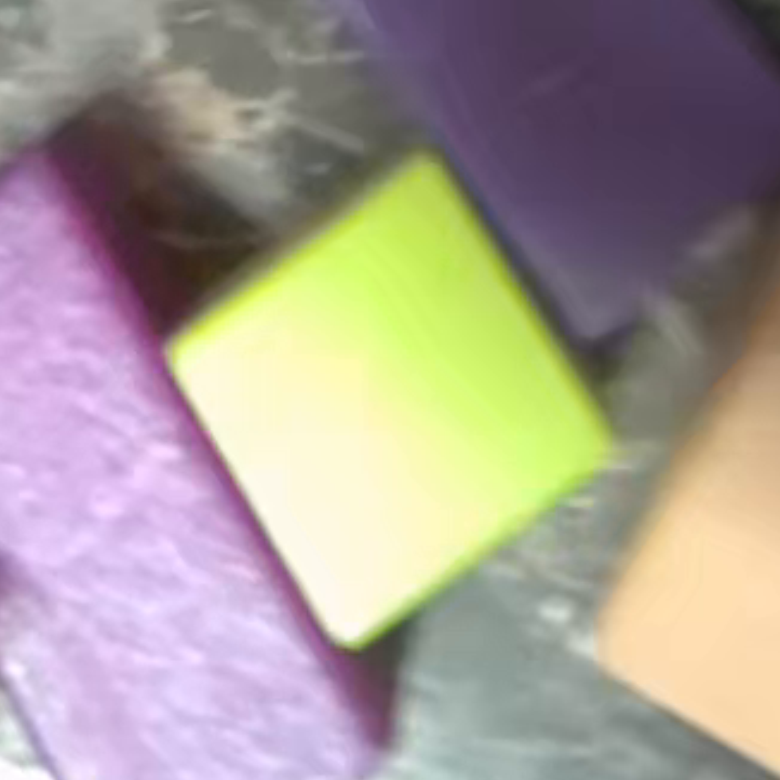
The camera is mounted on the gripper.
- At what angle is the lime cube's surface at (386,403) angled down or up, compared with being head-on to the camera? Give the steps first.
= Normal (right, down, forward): (-0.08, 0.33, -0.94)
Result: down by 20°
